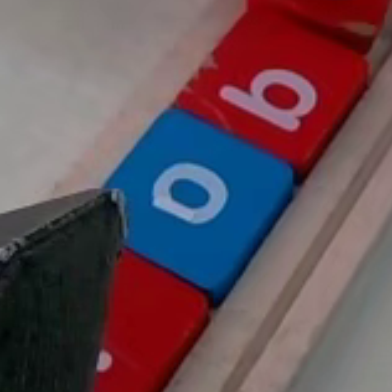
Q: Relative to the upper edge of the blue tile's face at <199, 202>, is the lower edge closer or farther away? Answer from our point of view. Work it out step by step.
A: Normal (right, down, forward): (-0.03, -0.47, -0.88)
Result: closer
